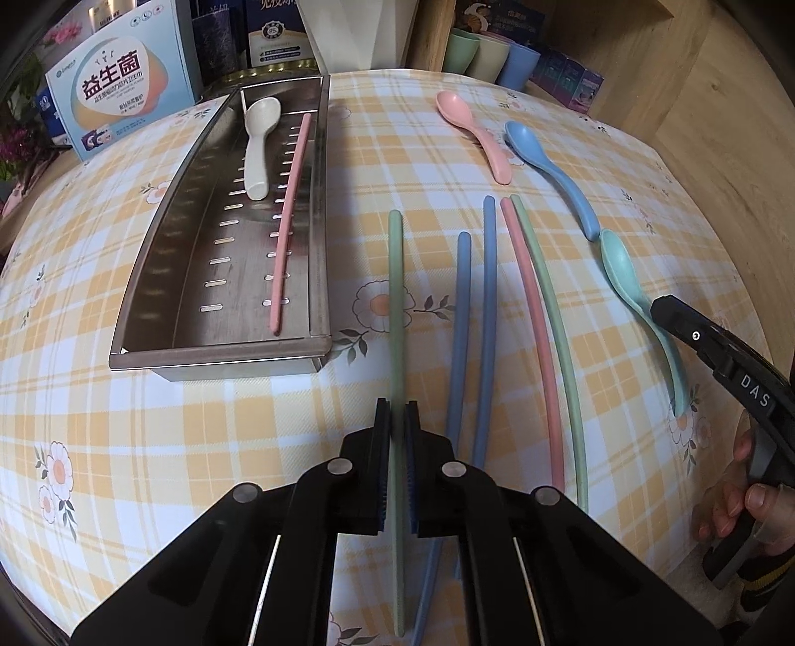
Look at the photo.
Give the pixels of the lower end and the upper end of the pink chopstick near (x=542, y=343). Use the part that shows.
(x=558, y=491) and (x=504, y=197)
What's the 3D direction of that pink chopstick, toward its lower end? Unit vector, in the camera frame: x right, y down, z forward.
[0.00, 0.89, -0.45]
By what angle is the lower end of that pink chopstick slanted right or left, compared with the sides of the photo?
Right by 10 degrees
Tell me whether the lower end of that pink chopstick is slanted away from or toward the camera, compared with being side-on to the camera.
Toward
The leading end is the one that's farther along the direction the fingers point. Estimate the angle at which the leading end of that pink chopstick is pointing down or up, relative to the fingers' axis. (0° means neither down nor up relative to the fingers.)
Up by 49 degrees
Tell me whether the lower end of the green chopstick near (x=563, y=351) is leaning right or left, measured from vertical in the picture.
Right
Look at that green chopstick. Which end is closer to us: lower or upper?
Lower
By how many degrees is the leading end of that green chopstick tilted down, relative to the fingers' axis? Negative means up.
-50
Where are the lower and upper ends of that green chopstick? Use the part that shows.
(x=583, y=513) and (x=513, y=194)
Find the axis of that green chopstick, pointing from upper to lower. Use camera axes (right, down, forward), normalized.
[0.03, 0.90, -0.44]
